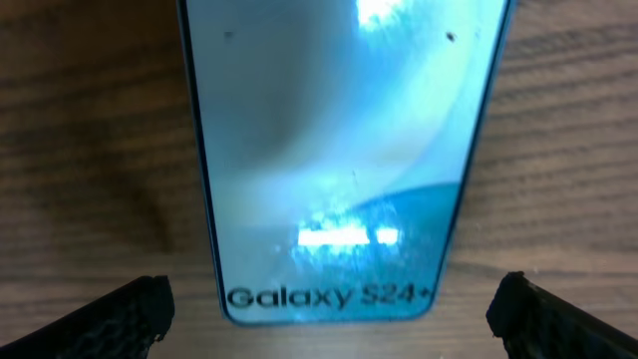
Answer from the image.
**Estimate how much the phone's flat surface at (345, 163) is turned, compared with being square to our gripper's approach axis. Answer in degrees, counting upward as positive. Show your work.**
Normal (right, down, forward): x=0.07, y=0.47, z=-0.88
Fingers: x=0.01, y=-0.44, z=0.90
Result: -2

